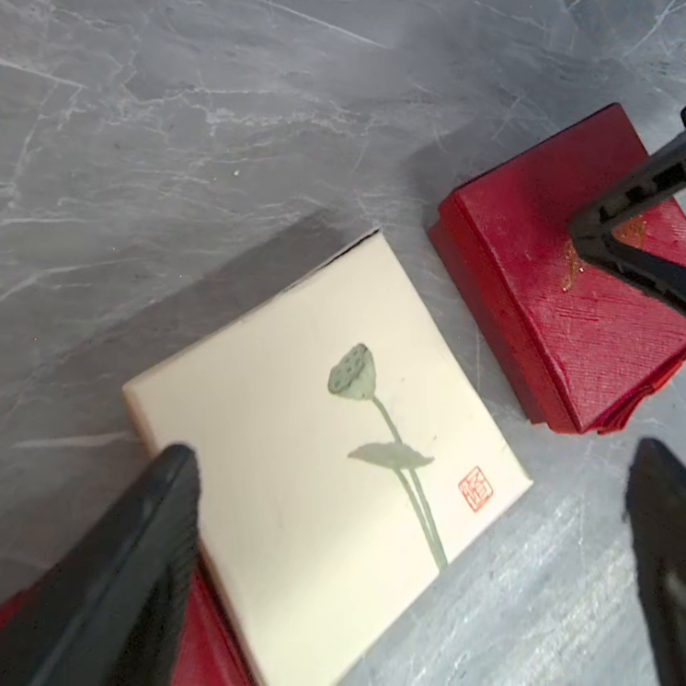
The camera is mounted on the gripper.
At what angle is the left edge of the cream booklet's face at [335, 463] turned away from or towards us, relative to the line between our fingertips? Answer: Towards us by 20°.
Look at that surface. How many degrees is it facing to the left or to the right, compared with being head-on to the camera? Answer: To the right by 13°.
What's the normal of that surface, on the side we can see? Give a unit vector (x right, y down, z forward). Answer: x=0.23, y=-0.18, z=-0.96
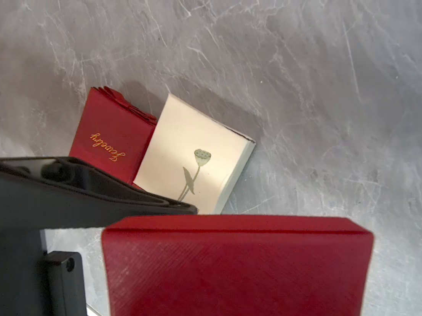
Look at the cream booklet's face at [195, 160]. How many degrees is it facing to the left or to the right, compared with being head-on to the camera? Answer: To the left by 23°.
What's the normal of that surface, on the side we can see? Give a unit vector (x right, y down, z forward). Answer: x=-0.34, y=-0.10, z=-0.93
